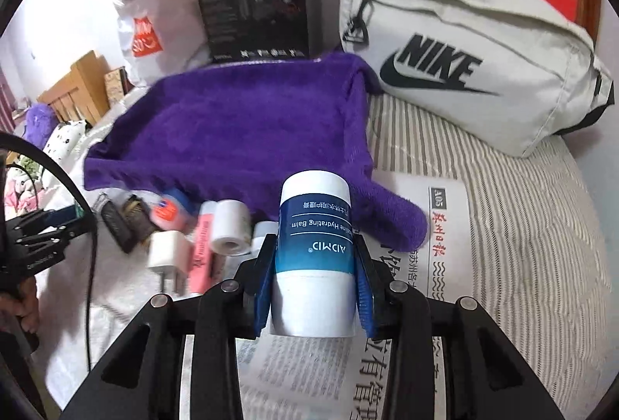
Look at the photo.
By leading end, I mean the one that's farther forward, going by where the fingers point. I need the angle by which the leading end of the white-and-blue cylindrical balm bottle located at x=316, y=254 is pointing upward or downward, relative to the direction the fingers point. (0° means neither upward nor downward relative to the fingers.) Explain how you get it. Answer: Ends: upper x=318, y=170; lower x=313, y=337
Axis, lower to upper (right, down, forward): [0.04, -0.89, 0.45]
Fingers: [0.02, -0.37, 0.93]
Result: up by 41°
